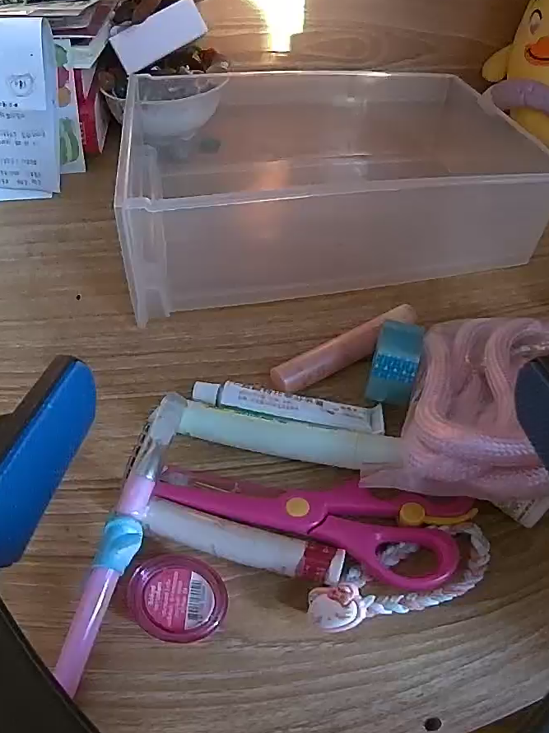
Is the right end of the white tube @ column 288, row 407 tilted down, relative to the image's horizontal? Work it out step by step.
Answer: Ends: right column 385, row 424; left column 193, row 386
Result: yes
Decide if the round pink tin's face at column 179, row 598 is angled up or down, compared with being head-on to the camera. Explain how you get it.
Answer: Normal (right, down, forward): [0.04, -0.59, -0.81]
Result: up
